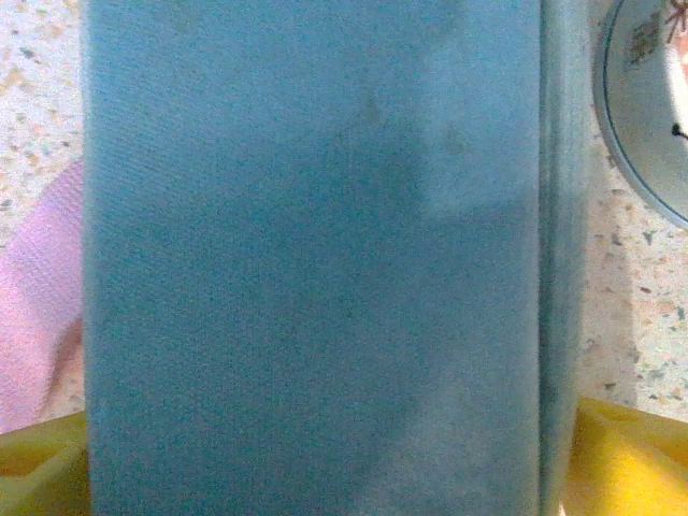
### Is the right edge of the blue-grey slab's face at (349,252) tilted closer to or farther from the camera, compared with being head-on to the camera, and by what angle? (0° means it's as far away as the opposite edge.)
4 degrees farther

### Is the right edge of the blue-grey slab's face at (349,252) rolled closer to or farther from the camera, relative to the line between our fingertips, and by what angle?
4 degrees farther

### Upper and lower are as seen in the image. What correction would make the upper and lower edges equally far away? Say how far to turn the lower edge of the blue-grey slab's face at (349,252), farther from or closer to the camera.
Turn it 1 degree closer to the camera

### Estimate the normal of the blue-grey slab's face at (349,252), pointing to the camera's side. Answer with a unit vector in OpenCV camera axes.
[0.05, 0.03, -1.00]

